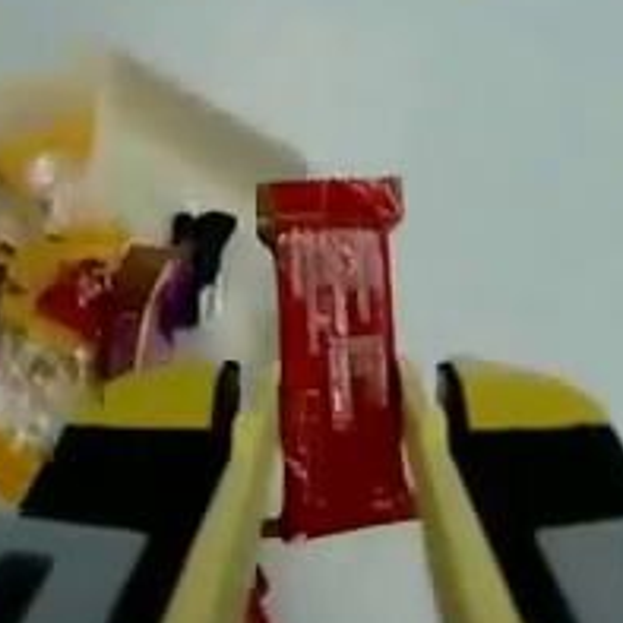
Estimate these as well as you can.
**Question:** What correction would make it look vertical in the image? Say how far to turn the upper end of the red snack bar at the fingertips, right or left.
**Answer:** turn it right by 6 deg

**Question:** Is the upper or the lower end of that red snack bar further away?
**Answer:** upper

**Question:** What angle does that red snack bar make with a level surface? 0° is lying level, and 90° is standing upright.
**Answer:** 1 deg

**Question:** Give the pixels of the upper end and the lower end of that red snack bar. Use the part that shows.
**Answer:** (321, 178) and (356, 534)

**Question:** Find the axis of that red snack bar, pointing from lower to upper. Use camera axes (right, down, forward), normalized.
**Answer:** (-0.07, -0.94, 0.34)

